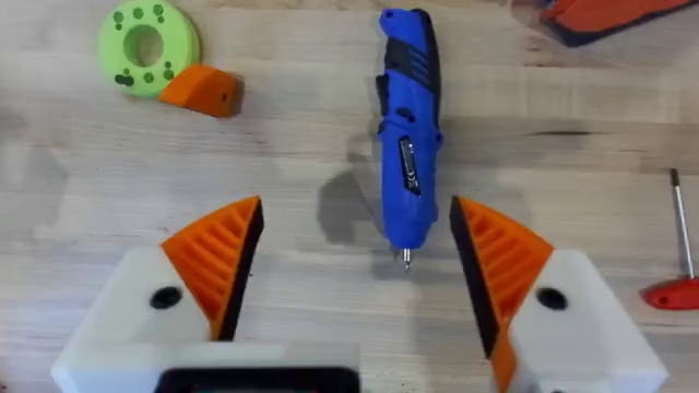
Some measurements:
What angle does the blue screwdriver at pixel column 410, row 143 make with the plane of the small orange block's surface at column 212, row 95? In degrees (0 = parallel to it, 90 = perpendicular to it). 14°
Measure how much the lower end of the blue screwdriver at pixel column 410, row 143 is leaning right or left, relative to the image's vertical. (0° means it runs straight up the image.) 1° left
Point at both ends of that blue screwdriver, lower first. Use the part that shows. column 408, row 270 and column 412, row 7
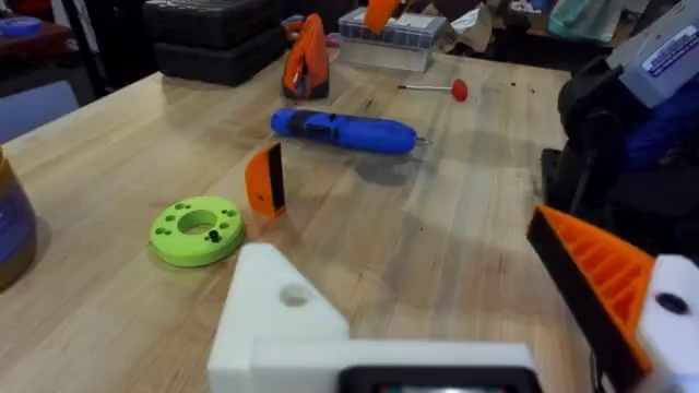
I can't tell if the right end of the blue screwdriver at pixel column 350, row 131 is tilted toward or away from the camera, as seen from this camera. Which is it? toward the camera
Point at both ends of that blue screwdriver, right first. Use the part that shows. column 428, row 145 and column 271, row 117
